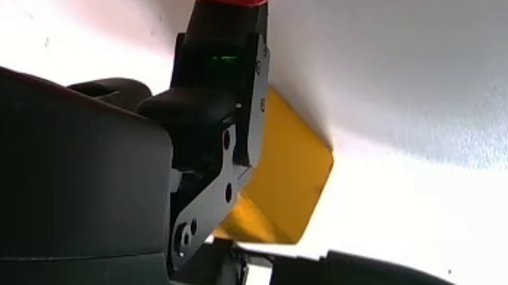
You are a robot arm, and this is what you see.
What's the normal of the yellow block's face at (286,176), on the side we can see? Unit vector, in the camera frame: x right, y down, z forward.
(0.62, -0.21, -0.76)
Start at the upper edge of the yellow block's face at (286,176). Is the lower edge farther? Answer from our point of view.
No.
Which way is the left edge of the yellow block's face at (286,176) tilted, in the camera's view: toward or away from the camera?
Toward.
